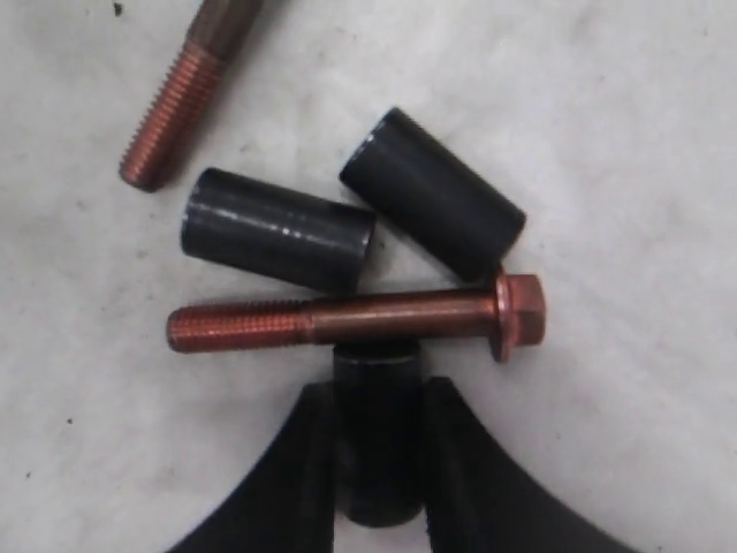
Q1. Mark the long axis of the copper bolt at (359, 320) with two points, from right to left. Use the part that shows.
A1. (545, 310) and (167, 332)

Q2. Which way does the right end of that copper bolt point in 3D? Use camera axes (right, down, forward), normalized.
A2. [1.00, -0.06, -0.07]

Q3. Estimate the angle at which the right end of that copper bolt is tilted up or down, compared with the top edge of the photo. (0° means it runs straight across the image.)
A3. 3 degrees up.

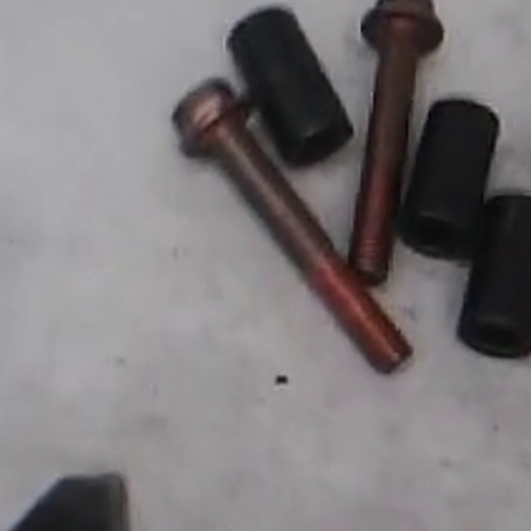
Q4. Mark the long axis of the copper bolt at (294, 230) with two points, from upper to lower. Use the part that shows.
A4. (189, 93) and (399, 367)

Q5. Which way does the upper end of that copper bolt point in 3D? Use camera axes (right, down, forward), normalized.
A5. [-0.59, -0.78, 0.18]

